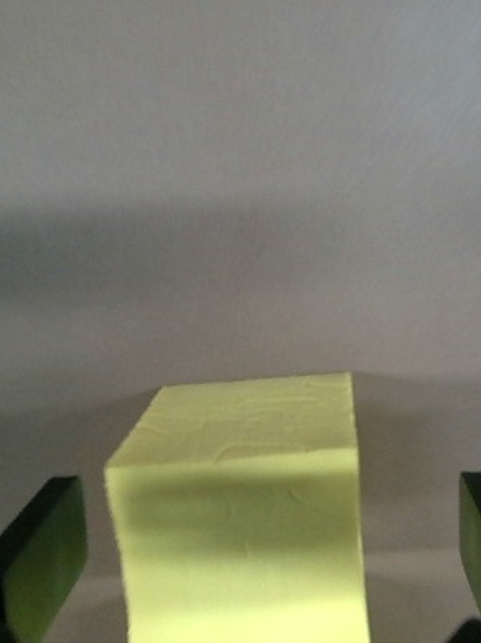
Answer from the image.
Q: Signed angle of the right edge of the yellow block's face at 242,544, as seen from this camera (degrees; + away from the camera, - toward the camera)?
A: -7
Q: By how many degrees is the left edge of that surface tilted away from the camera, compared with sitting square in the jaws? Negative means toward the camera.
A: 1
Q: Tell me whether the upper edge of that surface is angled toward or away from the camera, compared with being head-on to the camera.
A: Toward
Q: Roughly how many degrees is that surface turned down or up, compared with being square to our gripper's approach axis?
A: 3° down
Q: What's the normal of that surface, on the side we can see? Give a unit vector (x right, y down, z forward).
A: x=-0.12, y=0.28, z=-0.95
